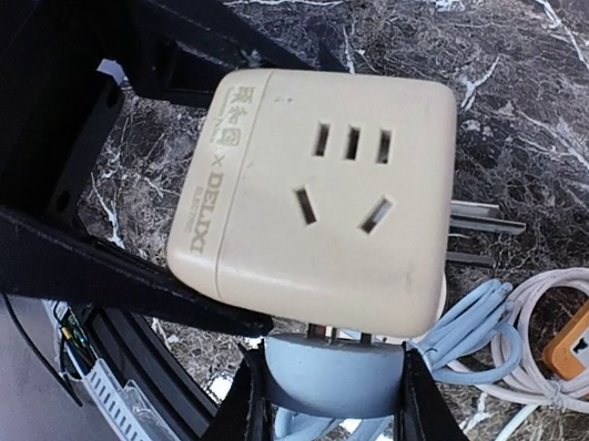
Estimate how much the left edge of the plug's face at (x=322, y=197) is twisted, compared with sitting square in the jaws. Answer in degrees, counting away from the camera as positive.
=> 6
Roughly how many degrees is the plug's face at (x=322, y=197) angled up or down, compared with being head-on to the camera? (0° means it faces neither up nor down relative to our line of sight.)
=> 17 degrees up
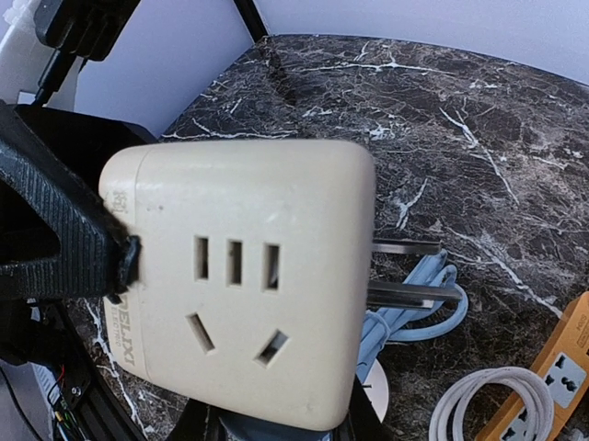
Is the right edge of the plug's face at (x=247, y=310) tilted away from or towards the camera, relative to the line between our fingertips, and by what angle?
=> 12 degrees towards the camera
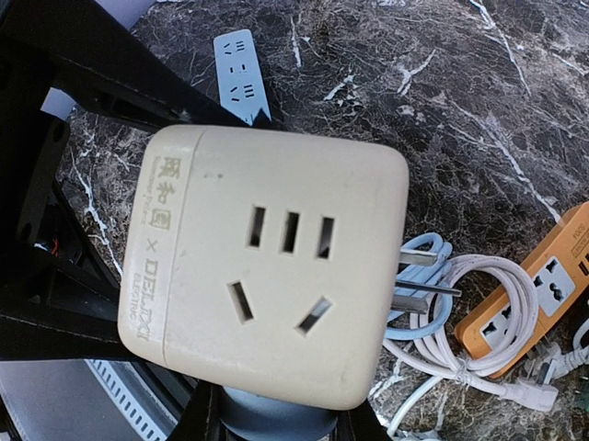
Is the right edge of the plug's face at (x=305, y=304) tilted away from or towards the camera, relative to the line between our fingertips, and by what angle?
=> 8 degrees towards the camera
